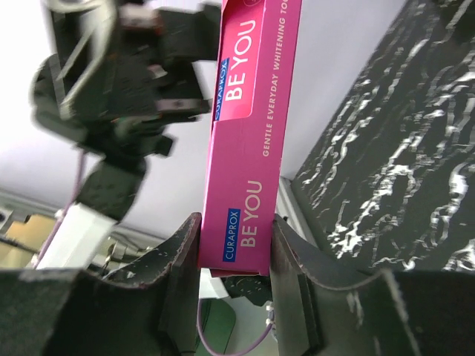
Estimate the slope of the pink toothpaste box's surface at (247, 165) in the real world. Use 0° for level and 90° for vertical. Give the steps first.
Normal (right, down, forward): (0.10, 0.01, -1.00)
Up: (-0.90, -0.35, -0.27)
Result: 80°

